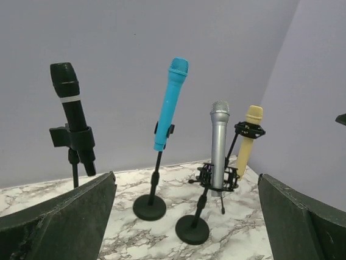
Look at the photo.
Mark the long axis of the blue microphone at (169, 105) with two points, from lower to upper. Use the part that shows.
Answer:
(156, 150) and (181, 58)
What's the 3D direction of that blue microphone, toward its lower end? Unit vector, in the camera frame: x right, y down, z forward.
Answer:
(-0.27, 0.94, 0.22)
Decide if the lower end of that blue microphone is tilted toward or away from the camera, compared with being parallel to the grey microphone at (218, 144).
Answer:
Away from the camera.
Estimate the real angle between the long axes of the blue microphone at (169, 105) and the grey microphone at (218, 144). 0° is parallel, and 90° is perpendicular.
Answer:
29°.
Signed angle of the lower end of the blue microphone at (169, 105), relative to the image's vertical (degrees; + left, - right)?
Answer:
15
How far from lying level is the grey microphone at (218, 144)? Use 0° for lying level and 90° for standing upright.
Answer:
49°.
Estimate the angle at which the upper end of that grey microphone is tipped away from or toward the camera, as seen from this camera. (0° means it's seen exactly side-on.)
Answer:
Away from the camera by 11°.
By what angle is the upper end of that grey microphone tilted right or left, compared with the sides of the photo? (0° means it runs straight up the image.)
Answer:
Right by 2°.
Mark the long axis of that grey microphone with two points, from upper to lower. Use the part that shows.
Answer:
(220, 101) and (217, 188)
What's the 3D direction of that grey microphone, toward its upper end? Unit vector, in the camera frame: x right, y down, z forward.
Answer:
(0.07, -0.97, 0.23)
